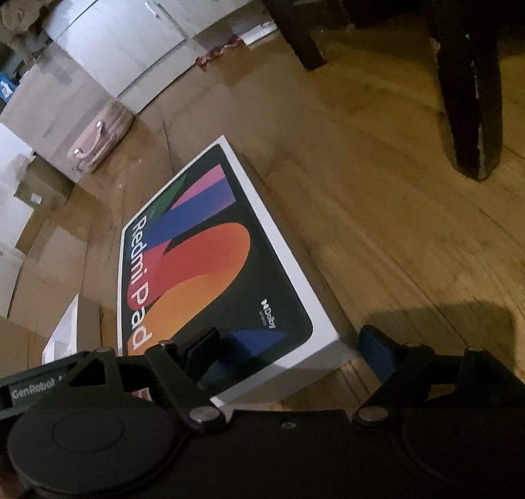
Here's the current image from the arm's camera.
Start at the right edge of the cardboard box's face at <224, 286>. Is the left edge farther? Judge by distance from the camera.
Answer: yes
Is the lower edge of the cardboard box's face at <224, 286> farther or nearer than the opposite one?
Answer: nearer
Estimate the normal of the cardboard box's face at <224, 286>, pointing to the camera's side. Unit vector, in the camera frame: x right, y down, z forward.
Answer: x=-0.54, y=-0.48, z=-0.69
